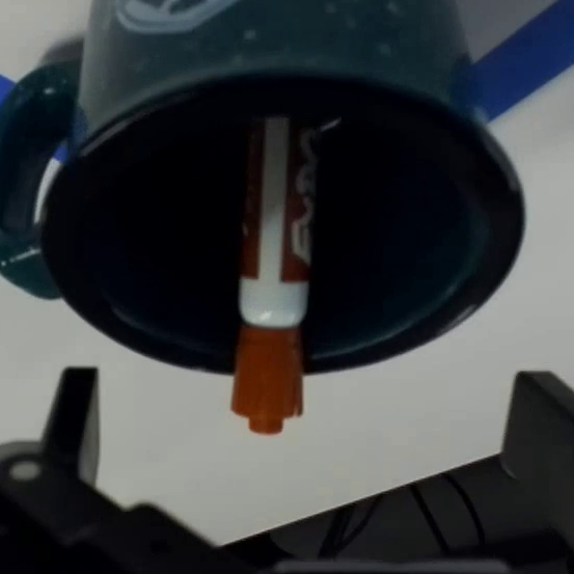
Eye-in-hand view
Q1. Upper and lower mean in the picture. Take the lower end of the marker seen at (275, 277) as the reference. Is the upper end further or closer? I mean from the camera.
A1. closer

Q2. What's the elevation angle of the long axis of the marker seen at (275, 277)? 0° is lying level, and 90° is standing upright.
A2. 45°

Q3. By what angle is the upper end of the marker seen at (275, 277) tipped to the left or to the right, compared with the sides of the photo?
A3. 4° right

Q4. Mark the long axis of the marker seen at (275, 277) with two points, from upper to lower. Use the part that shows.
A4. (286, 117) and (264, 433)

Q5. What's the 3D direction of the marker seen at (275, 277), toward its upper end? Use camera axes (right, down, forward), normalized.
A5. [0.07, -0.98, -0.17]

